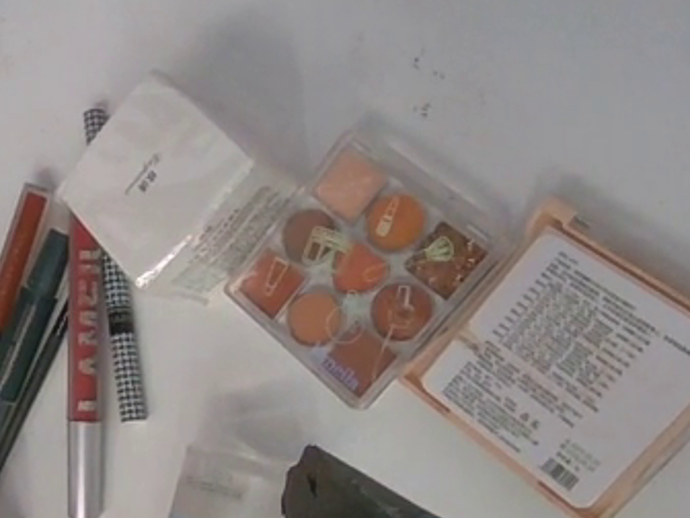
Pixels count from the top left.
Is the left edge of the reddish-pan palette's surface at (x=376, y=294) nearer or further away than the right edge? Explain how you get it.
Normal (right, down, forward): (-0.35, -0.18, -0.92)
Result: further away
